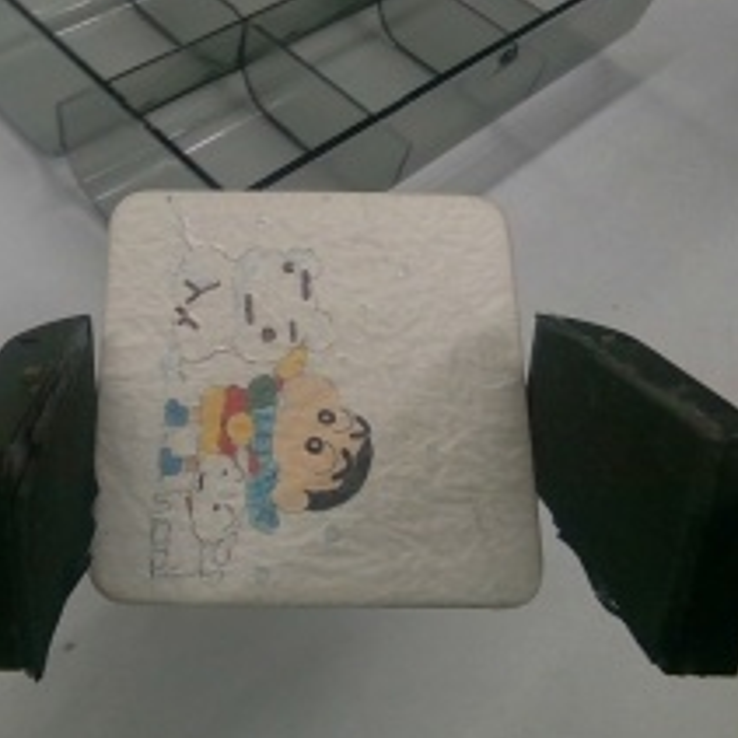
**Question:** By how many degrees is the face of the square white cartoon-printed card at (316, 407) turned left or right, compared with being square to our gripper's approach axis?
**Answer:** Left by 1 degree

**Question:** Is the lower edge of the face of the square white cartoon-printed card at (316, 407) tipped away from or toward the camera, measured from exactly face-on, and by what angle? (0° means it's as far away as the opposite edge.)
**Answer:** Toward by 13 degrees

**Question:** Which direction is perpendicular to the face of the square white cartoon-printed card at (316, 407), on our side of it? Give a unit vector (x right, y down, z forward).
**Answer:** x=0.16, y=-0.28, z=-0.95

